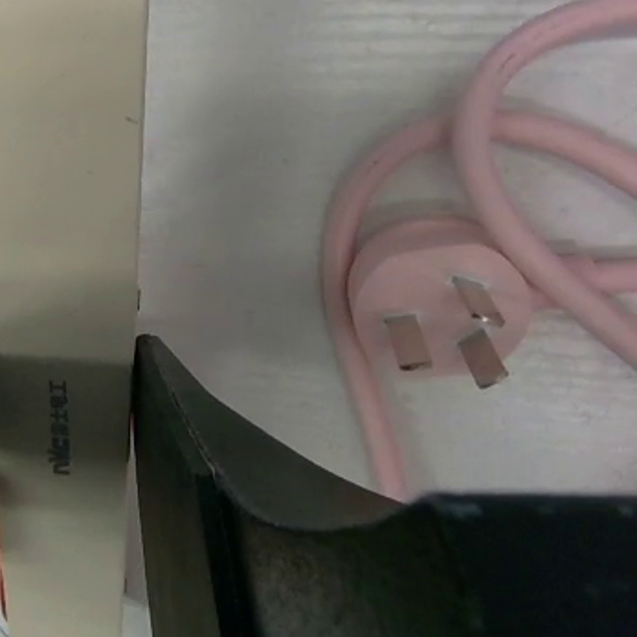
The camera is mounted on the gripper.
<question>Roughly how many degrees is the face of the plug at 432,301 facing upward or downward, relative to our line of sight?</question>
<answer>down by 21 deg</answer>
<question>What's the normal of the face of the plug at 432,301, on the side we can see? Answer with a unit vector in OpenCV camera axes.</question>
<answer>x=0.01, y=0.38, z=-0.92</answer>
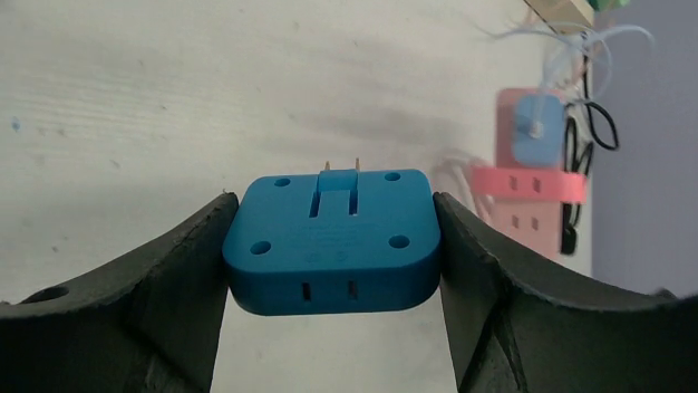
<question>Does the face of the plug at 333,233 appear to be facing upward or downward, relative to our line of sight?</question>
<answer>up</answer>
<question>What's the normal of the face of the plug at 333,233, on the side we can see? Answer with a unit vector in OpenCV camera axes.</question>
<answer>x=-0.06, y=-0.85, z=-0.53</answer>
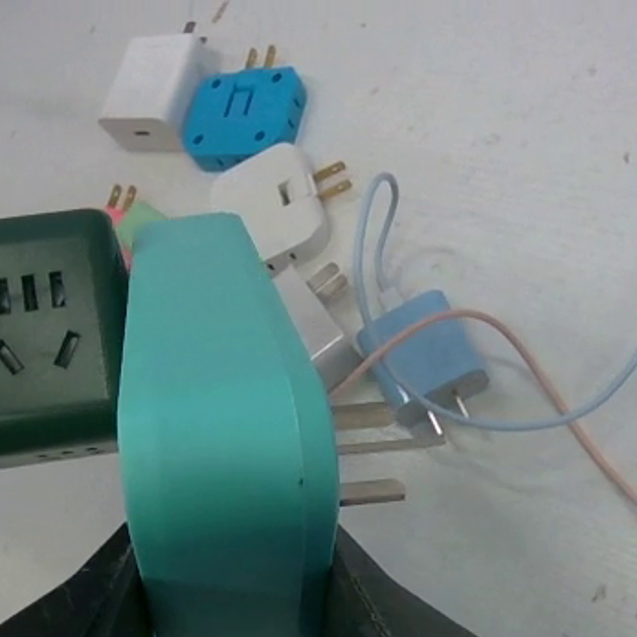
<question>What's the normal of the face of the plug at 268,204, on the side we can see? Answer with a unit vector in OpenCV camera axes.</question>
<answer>x=-0.33, y=-0.41, z=-0.85</answer>
